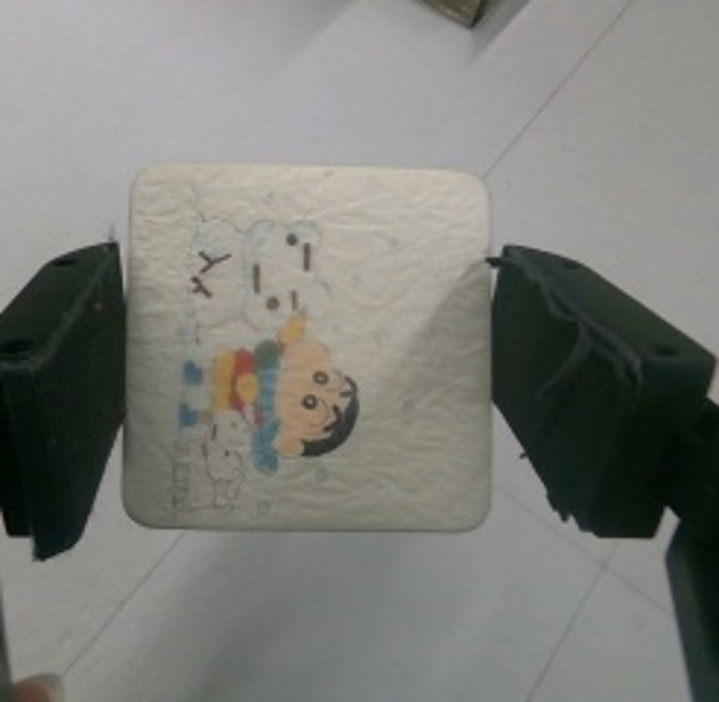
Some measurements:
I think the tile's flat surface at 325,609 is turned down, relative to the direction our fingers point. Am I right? No.
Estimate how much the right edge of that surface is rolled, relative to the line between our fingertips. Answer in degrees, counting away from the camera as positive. 2
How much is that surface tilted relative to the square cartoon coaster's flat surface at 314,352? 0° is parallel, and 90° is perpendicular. 12°.
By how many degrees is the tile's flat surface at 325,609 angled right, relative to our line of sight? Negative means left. 7
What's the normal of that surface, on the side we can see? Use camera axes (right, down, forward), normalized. [0.17, -0.38, -0.91]
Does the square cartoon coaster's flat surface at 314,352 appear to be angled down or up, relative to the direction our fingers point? Up.
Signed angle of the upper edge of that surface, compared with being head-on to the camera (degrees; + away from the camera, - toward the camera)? 10
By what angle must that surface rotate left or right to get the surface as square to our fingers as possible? Turn it 3° left.
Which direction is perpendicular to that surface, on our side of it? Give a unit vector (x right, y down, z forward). [0.19, -0.17, -0.97]
